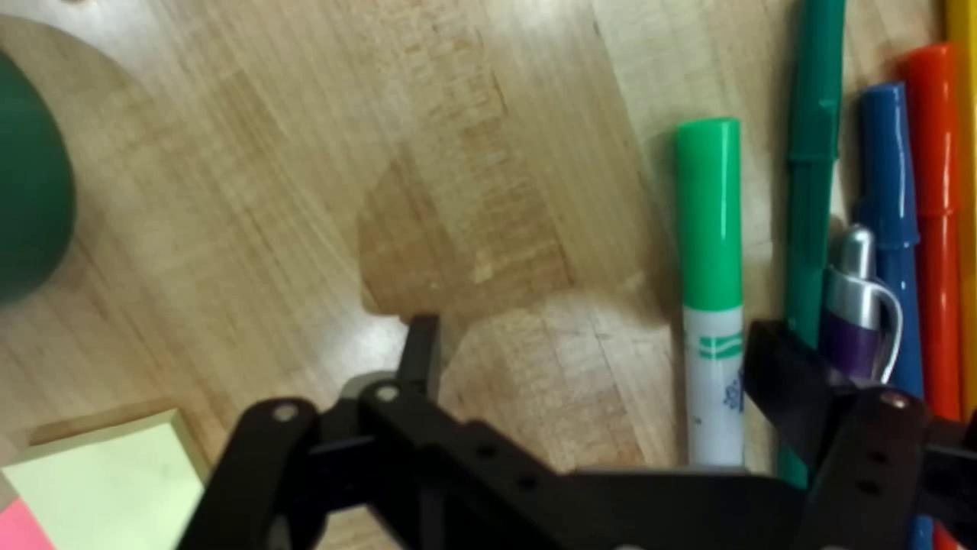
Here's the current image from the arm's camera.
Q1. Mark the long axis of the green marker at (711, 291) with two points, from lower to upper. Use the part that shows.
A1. (715, 466) and (707, 119)

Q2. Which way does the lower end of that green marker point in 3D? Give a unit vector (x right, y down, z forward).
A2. (0.14, 0.95, 0.29)

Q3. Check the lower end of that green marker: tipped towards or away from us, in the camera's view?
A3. away from us

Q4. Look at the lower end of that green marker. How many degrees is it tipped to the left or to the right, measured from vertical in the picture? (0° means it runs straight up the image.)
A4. to the right by 1°

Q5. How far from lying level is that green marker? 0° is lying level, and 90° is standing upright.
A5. 1°

